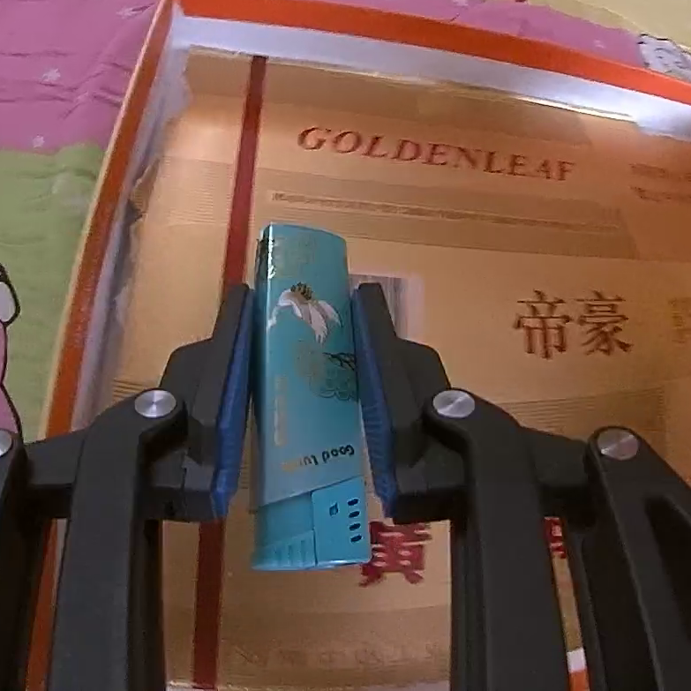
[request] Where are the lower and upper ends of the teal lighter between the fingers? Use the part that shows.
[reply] (311, 569) and (300, 223)
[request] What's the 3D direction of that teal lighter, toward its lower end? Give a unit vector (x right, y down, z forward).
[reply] [0.06, 0.94, -0.34]
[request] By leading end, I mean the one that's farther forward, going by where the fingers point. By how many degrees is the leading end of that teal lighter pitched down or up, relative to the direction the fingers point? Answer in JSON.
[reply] {"direction": "up", "degrees": 35}
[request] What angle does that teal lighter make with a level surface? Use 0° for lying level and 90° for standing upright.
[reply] 1 degree
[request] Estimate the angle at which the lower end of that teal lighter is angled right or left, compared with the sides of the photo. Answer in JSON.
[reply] {"direction": "right", "degrees": 2}
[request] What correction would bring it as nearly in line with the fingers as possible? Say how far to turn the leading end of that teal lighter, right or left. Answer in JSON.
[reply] {"turn": "right", "degrees": 2}
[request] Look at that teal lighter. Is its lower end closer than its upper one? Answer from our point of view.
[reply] yes
